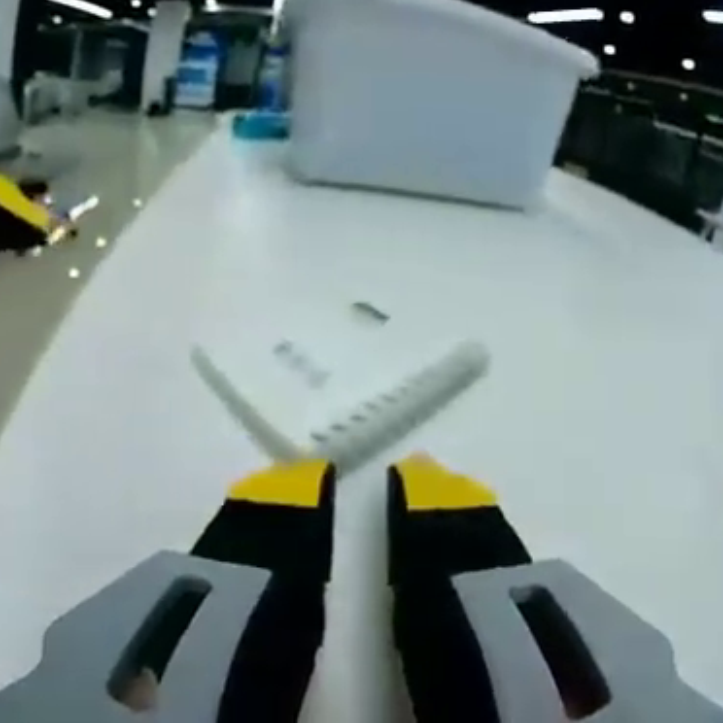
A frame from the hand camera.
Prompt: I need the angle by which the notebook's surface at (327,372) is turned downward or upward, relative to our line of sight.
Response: Upward by 52°

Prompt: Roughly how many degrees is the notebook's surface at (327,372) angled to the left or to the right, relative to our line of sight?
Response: To the right by 7°

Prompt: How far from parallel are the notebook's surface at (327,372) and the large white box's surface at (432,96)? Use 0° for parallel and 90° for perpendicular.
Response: 80°

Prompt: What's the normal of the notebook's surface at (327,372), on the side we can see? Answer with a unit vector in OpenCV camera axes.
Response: [0.12, -0.80, -0.59]

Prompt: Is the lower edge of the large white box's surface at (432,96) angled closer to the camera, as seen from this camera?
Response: No

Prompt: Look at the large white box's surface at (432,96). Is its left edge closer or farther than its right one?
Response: Closer

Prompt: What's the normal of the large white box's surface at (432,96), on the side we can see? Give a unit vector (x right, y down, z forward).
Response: [0.18, 0.73, -0.66]

